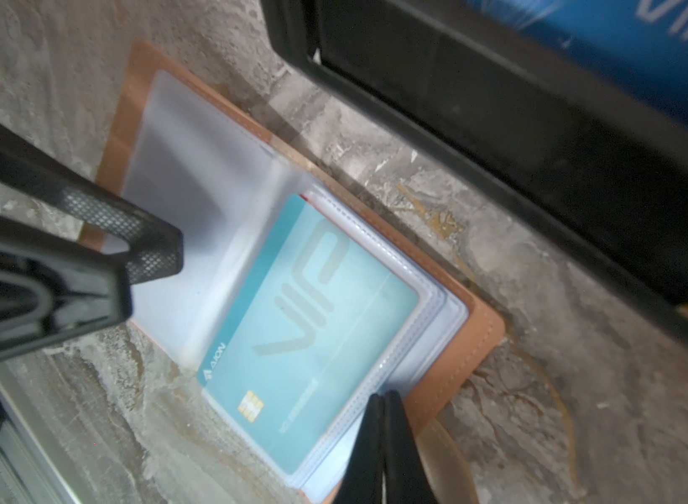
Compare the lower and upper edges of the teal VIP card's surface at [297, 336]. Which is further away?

lower

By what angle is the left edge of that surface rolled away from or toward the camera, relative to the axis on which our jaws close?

16° away

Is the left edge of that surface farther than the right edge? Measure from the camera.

yes

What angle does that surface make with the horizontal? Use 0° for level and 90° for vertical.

3°

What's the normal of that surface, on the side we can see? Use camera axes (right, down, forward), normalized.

(-0.39, 0.10, -0.92)

